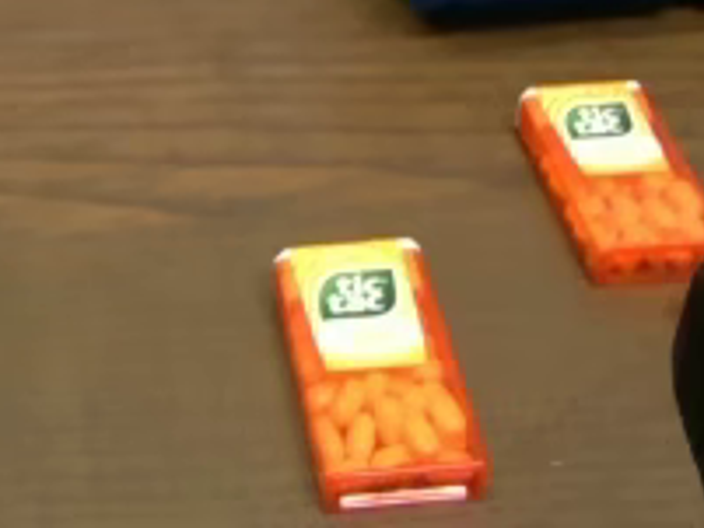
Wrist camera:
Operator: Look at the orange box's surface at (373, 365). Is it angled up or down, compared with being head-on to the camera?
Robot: up
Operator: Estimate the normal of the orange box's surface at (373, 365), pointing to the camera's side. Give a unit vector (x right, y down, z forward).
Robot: [0.05, -0.62, -0.78]
